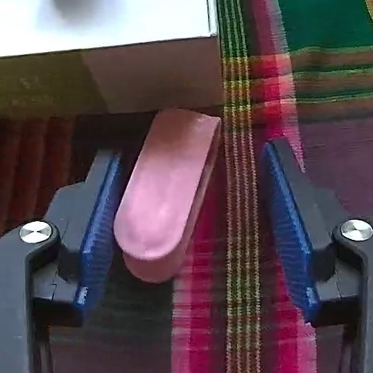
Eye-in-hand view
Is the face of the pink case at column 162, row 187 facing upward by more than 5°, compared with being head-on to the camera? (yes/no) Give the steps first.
Normal (right, down, forward): x=-0.06, y=-0.41, z=-0.91
Result: Yes
